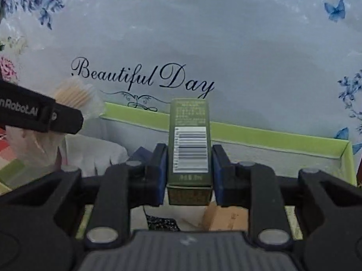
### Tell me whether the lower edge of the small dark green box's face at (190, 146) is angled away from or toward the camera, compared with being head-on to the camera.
toward

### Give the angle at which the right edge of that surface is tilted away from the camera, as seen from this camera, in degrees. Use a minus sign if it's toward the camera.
-1

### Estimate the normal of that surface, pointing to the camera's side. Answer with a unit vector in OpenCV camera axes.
x=-0.04, y=-0.63, z=-0.77

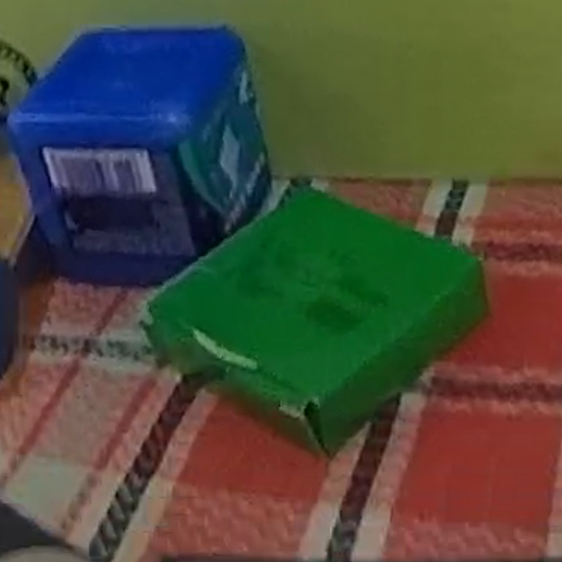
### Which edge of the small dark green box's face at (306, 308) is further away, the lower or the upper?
the upper edge

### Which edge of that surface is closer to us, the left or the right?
the right edge

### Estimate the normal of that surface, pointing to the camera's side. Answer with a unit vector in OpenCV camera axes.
x=-0.18, y=-0.74, z=-0.64

